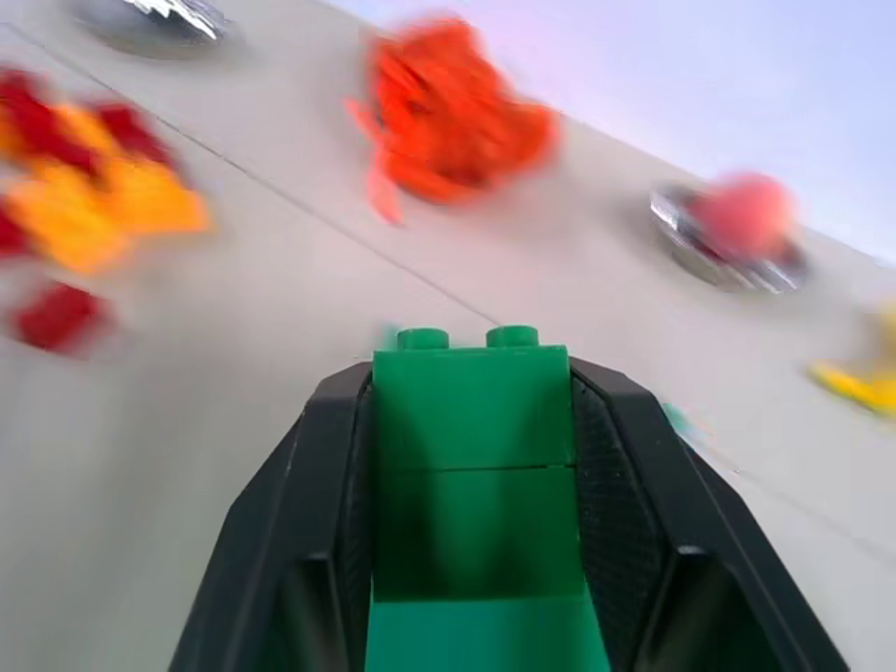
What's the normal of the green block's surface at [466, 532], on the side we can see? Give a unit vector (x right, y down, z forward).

x=0.08, y=-0.11, z=-0.99

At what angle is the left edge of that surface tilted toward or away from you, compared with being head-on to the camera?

6° toward me

